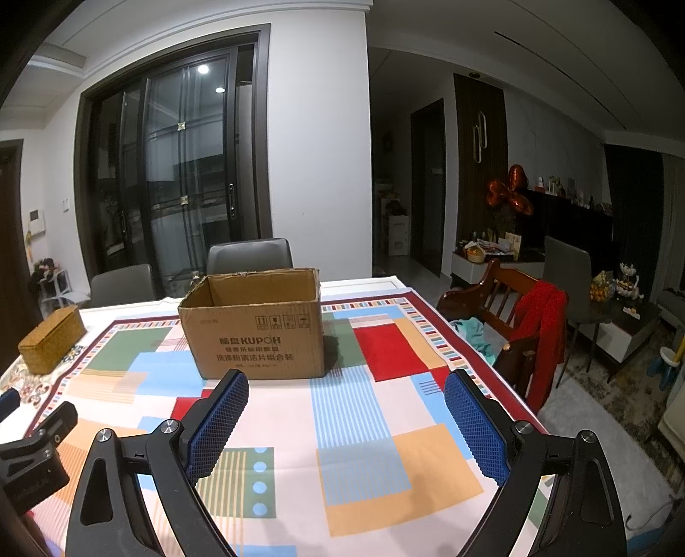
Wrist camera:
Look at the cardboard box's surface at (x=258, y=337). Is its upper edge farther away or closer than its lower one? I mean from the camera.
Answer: Closer.
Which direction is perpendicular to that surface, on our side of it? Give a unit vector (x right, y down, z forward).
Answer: [0.07, 0.38, -0.92]
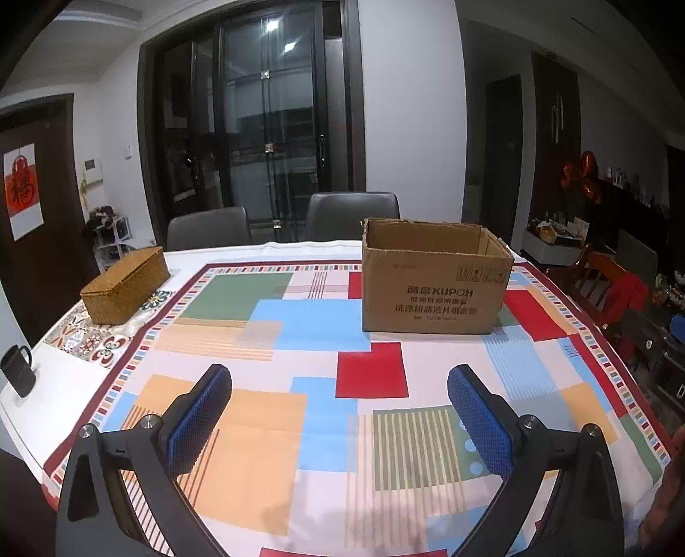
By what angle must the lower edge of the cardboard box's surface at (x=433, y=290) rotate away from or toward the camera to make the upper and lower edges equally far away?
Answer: Turn it 34° toward the camera.
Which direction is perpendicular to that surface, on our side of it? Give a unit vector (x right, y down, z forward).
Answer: [-0.14, 0.51, -0.85]
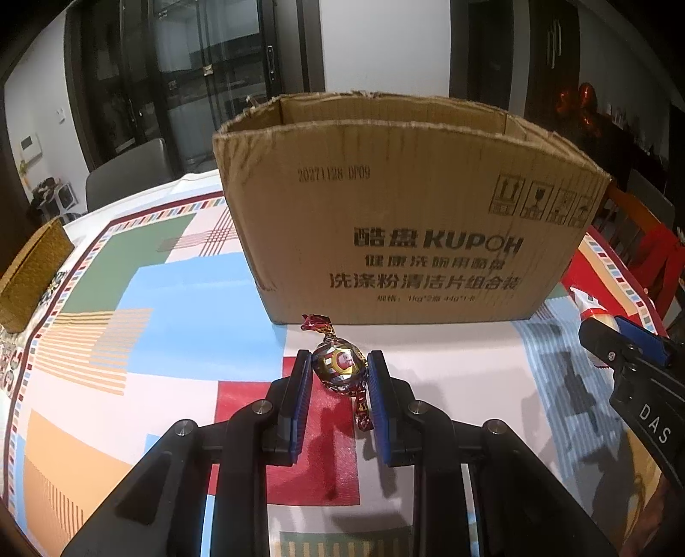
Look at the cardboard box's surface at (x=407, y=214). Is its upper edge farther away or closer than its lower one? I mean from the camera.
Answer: Closer.
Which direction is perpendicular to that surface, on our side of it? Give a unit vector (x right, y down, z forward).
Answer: [-0.04, 0.73, -0.68]
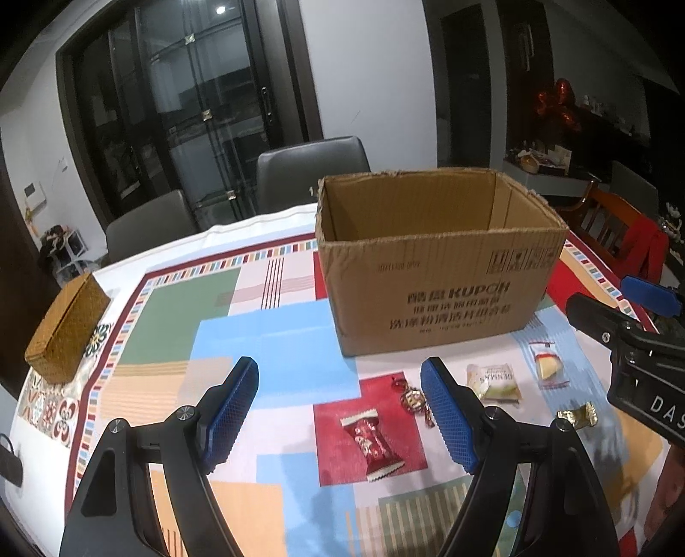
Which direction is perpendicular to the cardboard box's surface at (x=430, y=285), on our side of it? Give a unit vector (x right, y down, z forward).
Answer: [0.02, 0.67, -0.74]
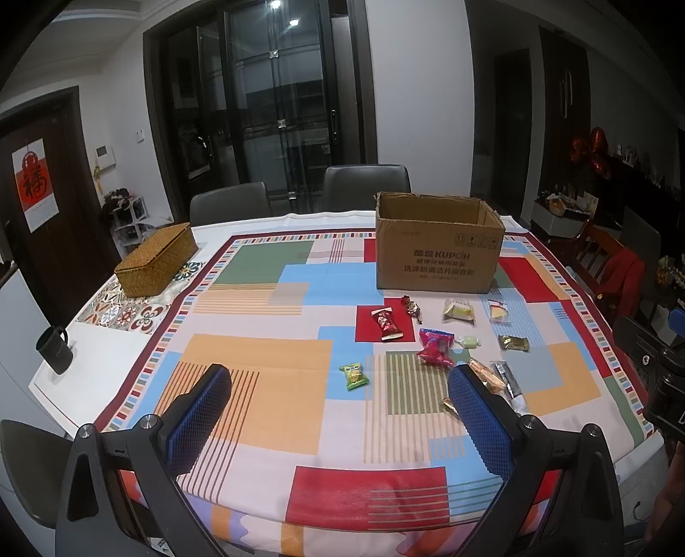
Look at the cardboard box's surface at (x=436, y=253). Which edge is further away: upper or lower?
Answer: The lower edge.
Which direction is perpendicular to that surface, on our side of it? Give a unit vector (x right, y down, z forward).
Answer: [-0.17, 0.61, -0.77]
